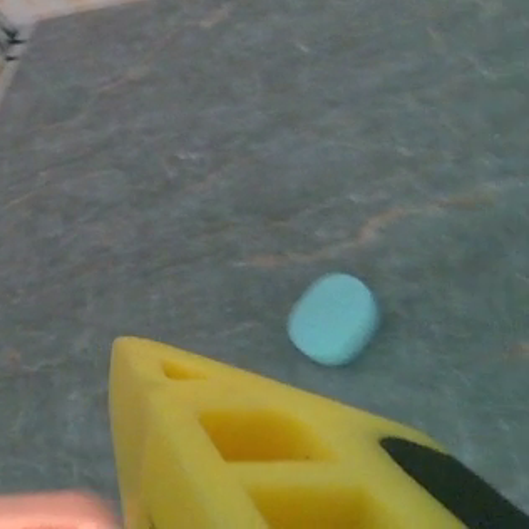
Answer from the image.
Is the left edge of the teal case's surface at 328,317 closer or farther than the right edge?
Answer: farther
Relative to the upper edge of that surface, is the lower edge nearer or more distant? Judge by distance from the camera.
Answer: nearer
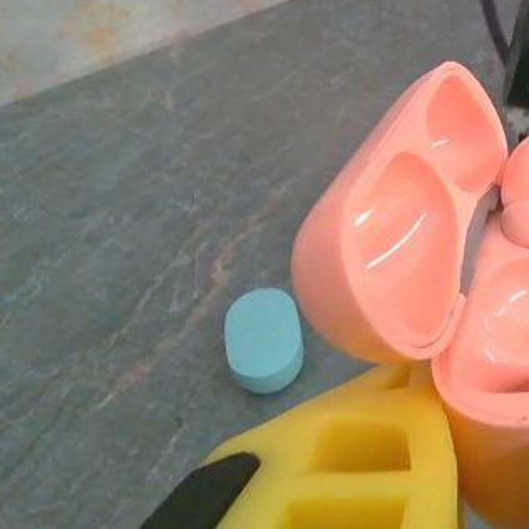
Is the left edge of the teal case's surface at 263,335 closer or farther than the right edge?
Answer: farther
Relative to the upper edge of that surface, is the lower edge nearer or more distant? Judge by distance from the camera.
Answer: nearer
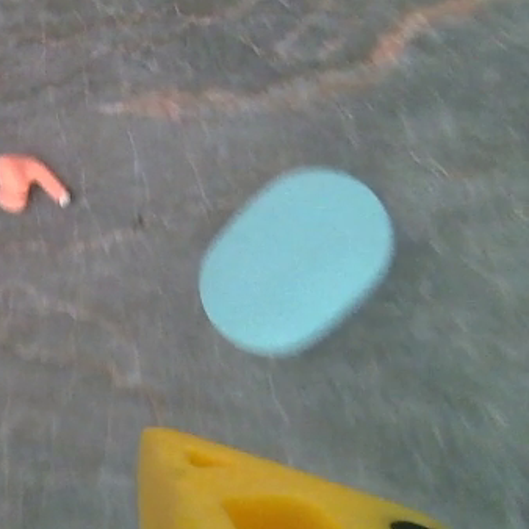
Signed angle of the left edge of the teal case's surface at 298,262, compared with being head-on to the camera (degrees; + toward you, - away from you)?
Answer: -6
